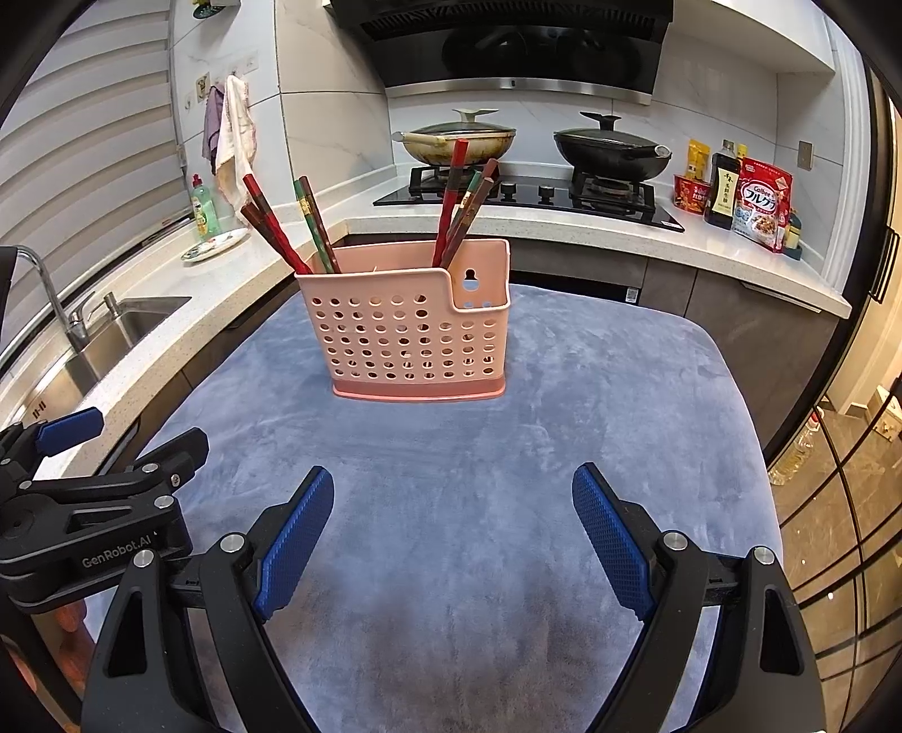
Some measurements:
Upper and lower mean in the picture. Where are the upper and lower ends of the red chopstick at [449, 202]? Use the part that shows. [463, 138] and [435, 267]
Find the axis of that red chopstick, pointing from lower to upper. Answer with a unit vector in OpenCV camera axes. (0.18, -0.64, -0.75)
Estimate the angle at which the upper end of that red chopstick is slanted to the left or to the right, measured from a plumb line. 13° right
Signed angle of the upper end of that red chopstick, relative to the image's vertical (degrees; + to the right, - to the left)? 12
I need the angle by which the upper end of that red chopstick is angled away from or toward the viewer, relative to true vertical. 9° toward
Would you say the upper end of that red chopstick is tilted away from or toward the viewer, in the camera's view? toward
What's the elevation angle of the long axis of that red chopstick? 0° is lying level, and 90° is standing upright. 74°
